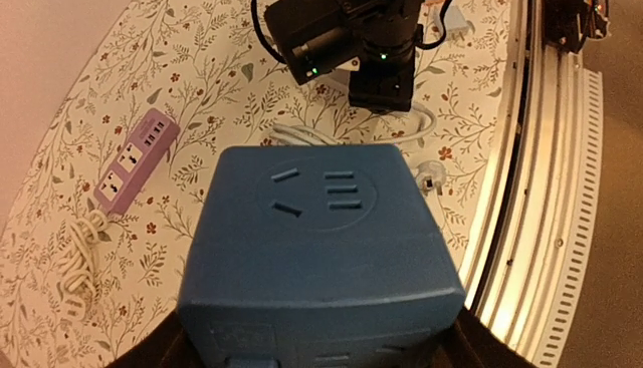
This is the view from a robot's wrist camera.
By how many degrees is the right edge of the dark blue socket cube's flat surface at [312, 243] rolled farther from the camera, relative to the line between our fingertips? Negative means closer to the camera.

1

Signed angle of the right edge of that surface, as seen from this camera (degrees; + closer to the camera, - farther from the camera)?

0

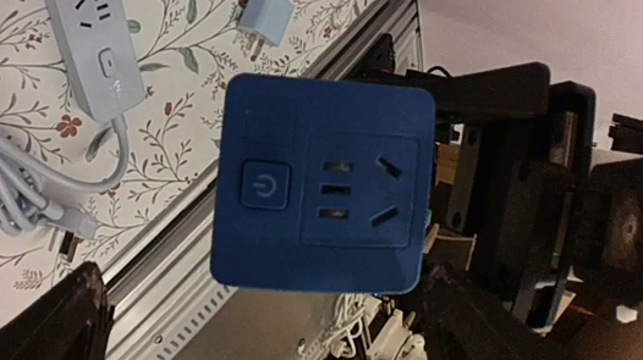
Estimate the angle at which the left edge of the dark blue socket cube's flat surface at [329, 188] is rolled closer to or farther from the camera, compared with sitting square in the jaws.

Closer to the camera by 1 deg.

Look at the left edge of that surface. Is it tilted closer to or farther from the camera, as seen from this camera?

Closer to the camera.

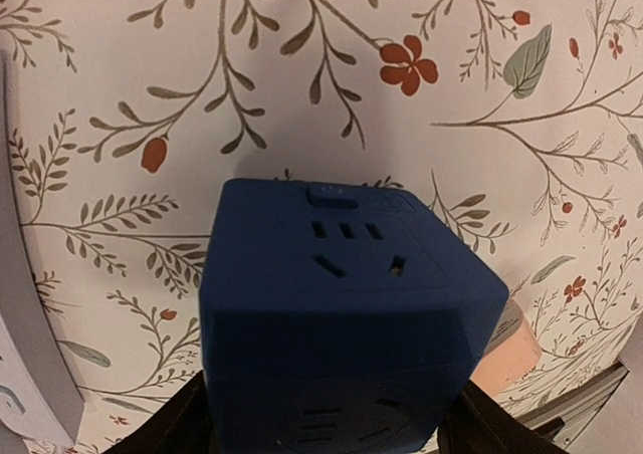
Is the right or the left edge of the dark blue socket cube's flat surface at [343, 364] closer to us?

The left edge.

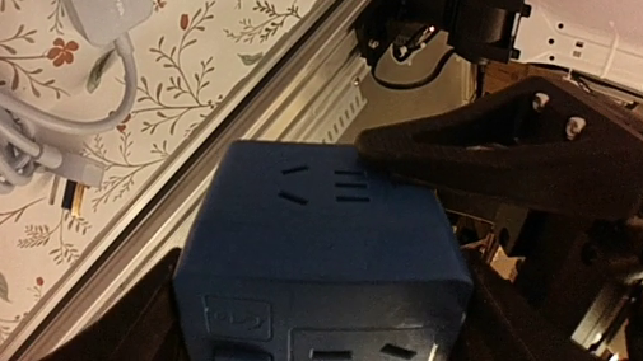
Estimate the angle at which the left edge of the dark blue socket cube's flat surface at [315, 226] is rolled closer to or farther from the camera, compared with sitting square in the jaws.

Closer to the camera by 2 deg.

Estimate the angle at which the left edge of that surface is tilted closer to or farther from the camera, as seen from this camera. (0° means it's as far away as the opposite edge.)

Closer to the camera by 3 deg.

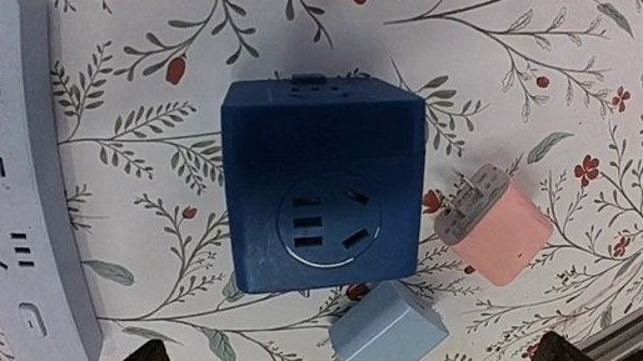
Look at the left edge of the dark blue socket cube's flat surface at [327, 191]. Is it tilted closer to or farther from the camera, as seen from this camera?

Closer to the camera.

